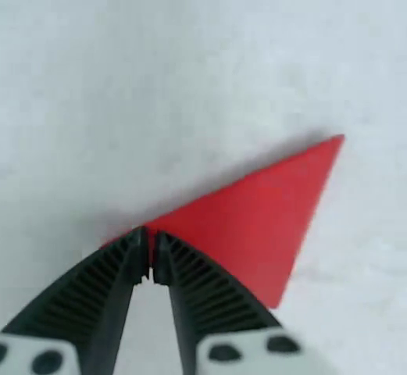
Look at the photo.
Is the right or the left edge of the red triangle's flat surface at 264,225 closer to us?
the left edge

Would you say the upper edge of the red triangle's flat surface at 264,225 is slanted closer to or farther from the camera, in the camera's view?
closer to the camera

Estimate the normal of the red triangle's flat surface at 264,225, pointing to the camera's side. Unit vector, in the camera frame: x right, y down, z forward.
x=0.09, y=0.12, z=-0.99

